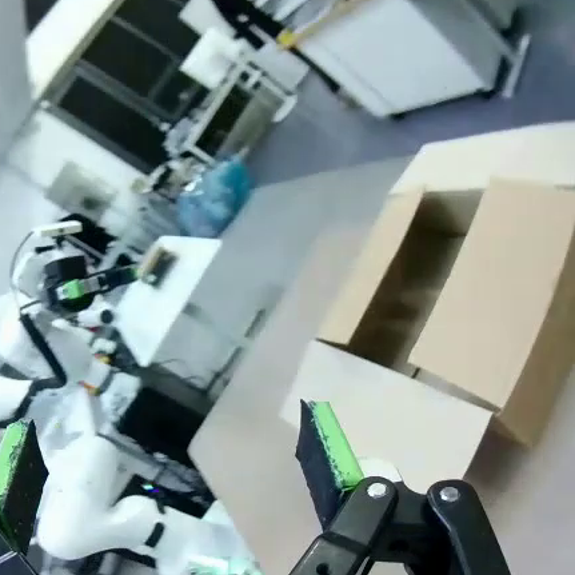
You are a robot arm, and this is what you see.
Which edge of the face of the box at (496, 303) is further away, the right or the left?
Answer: the left edge
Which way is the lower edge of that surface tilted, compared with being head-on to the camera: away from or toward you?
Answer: toward me
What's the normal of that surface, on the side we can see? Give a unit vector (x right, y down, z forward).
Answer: (-0.67, -0.45, -0.59)
